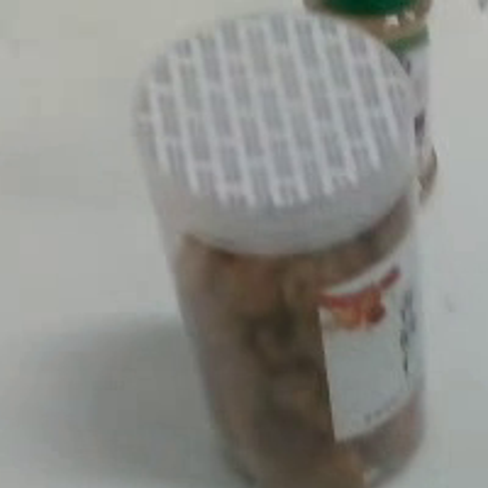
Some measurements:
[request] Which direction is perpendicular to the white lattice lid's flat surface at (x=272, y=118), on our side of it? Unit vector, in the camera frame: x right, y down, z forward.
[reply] [-0.14, -0.67, -0.73]
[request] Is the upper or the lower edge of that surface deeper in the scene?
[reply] upper
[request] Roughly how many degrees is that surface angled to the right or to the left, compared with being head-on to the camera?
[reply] left by 10 deg
